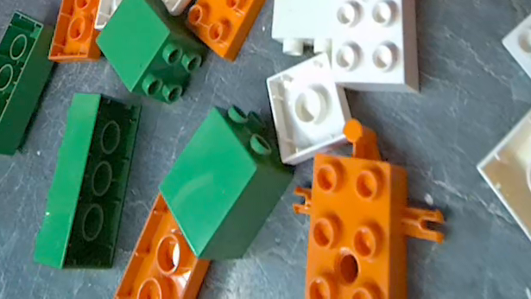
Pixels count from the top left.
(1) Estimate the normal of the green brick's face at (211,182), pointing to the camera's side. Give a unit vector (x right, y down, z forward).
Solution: (-0.48, -0.11, -0.87)
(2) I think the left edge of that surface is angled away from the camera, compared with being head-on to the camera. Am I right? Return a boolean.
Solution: true
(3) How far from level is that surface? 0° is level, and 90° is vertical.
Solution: 1°
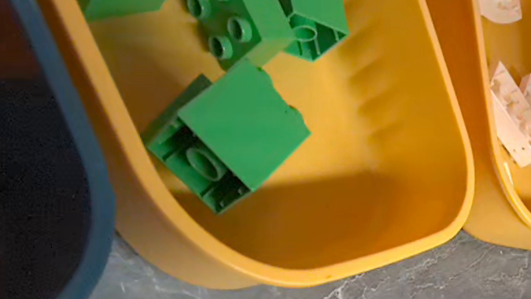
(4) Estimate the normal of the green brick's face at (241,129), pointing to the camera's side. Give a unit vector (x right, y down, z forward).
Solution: (0.45, -0.35, -0.82)
